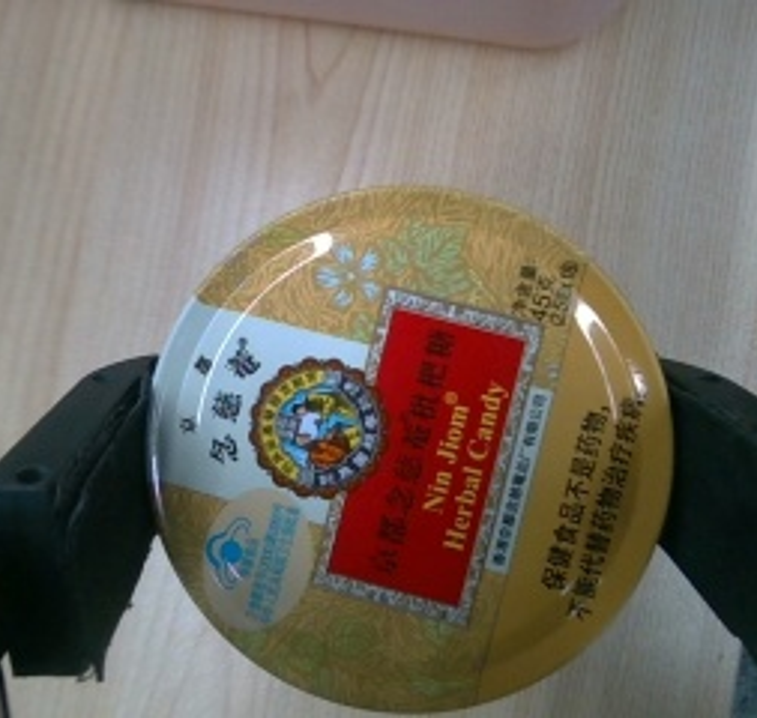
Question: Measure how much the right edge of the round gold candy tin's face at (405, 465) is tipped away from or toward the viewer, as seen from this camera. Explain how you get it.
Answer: Normal (right, down, forward): (0.01, 0.01, -1.00)
Result: Away by 3 degrees.

